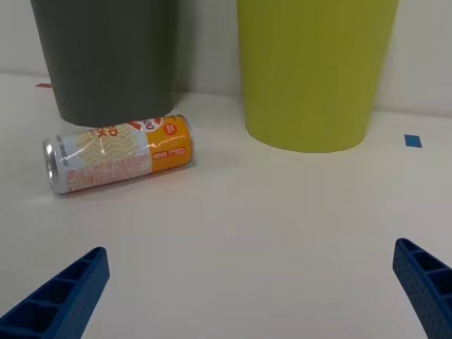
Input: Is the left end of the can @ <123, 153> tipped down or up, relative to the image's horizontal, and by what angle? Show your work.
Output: Ends: left <47, 171>; right <192, 136>
Result: 13° down
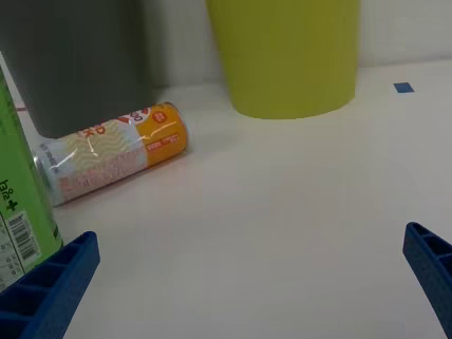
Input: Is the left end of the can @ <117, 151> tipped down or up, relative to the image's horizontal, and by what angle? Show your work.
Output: Ends: left <43, 182>; right <184, 124>
Result: 22° down
